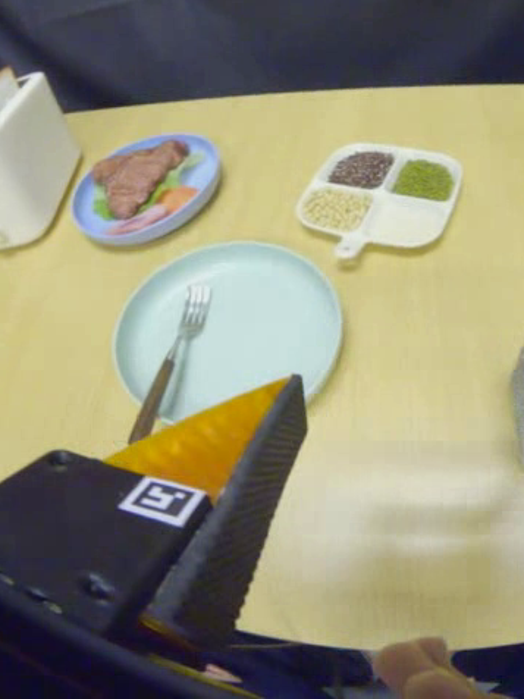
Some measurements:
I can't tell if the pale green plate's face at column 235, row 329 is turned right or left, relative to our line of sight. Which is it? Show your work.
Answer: Normal (right, down, forward): (-0.28, -0.44, -0.85)
Result: Left.
